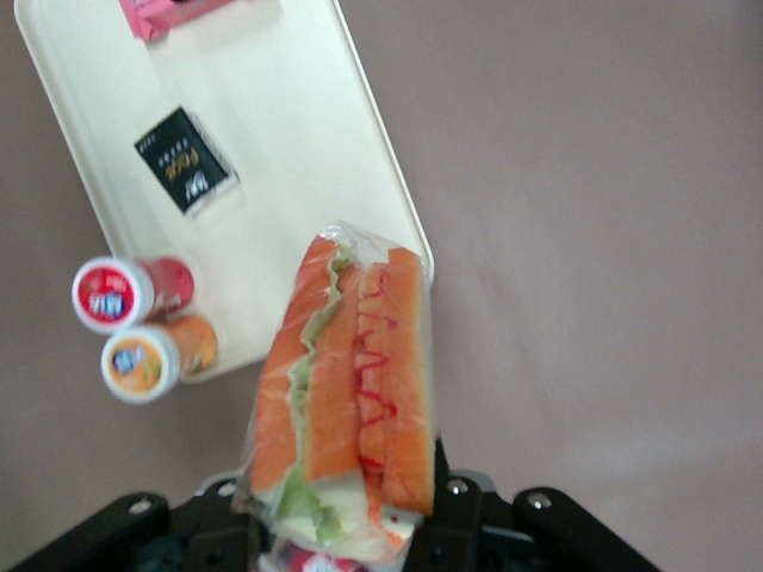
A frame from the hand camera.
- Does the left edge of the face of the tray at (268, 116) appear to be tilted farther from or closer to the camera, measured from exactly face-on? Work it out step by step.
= Normal (right, down, forward): [-0.10, 0.10, -0.99]
Result: Farther.
